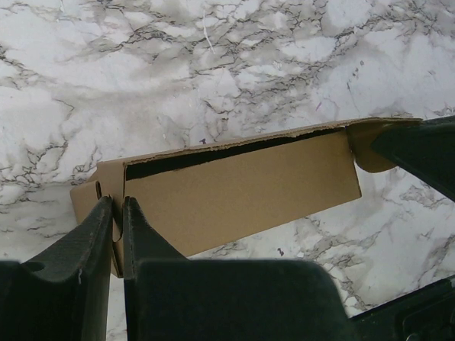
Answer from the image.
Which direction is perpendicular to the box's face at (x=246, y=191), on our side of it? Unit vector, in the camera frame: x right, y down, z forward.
[0.58, 0.01, -0.81]
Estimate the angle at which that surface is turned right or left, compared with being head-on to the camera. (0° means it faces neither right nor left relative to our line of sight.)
right by 39°
